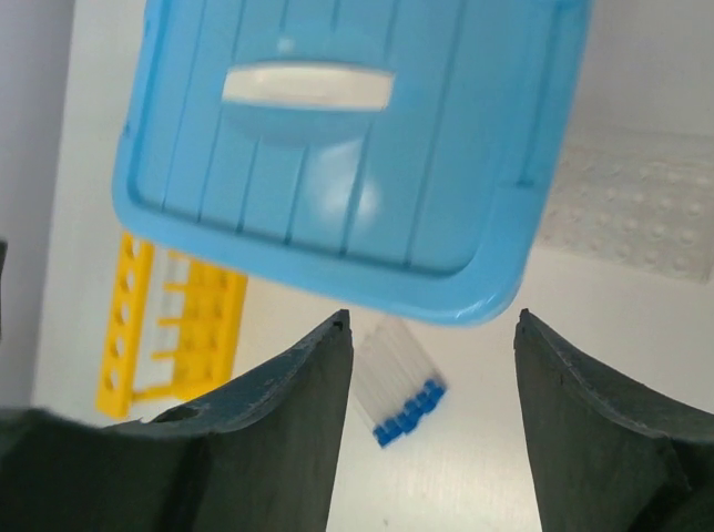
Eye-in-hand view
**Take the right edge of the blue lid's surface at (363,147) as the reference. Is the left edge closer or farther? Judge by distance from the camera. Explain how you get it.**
Normal (right, down, forward): x=-0.57, y=-0.07, z=-0.82
Result: farther

